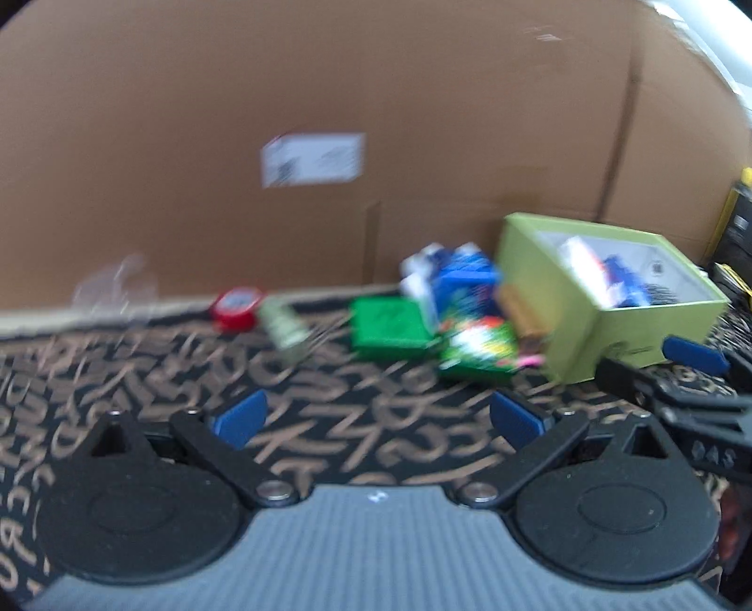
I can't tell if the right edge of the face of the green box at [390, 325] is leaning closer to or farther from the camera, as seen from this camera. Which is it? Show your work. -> Normal (right, down, forward): [0.12, -0.79, -0.60]
Result: farther
